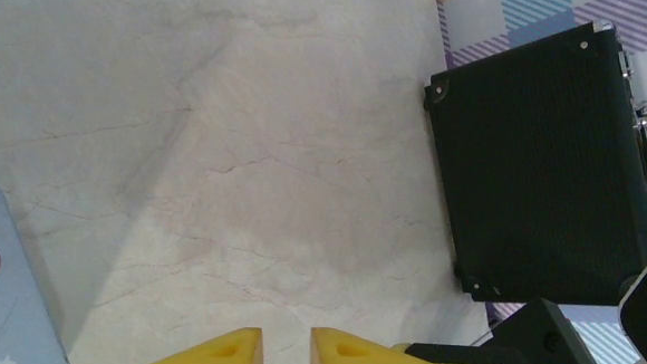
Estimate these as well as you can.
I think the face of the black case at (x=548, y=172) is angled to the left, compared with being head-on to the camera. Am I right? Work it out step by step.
Normal (right, down, forward): (-0.65, 0.10, -0.76)
Result: Yes
